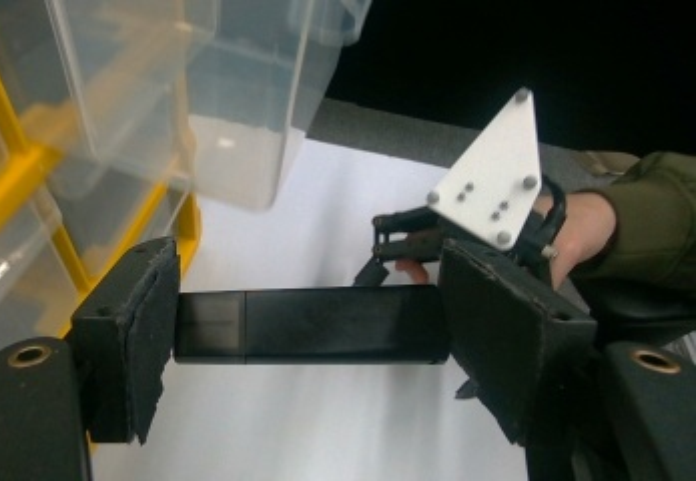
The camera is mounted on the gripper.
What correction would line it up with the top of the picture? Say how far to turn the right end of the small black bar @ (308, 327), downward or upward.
turn it down by 1°

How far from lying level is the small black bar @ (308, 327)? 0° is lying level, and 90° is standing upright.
7°

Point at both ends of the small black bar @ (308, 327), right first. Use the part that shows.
(447, 324) and (175, 330)

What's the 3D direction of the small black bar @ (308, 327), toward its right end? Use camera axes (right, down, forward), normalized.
[0.99, -0.03, 0.14]

